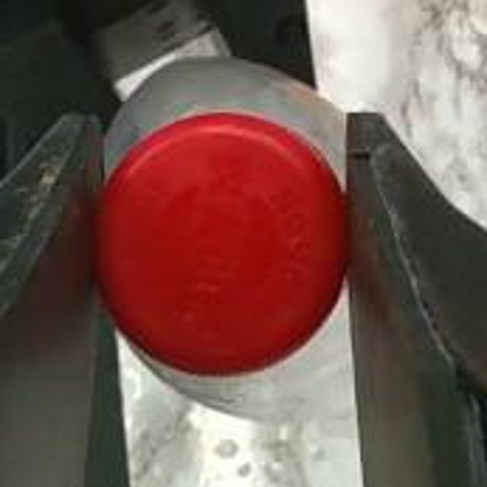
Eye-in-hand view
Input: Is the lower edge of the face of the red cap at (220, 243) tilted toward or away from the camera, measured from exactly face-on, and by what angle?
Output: 6° away
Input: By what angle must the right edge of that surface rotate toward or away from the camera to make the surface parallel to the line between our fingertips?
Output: turn it 1° away from the camera
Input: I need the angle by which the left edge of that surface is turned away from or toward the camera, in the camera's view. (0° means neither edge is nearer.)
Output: 3° away
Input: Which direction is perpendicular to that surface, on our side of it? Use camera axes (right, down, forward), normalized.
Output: [-0.04, 0.10, -0.99]
